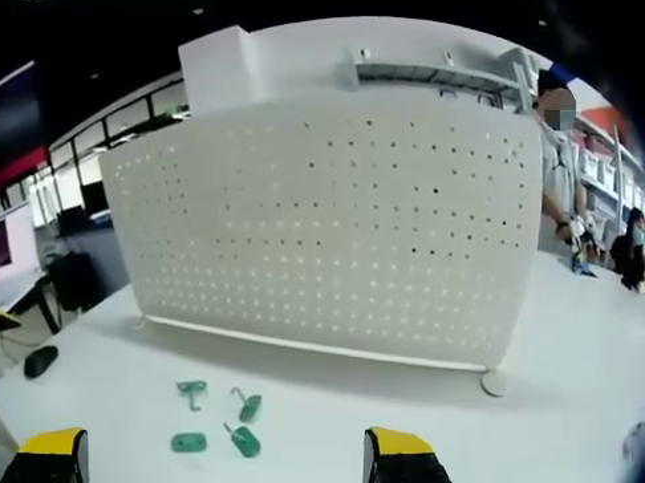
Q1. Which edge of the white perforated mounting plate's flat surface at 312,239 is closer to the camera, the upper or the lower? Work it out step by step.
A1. Normal (right, down, forward): (-0.18, 0.30, -0.94)
Result: Upper

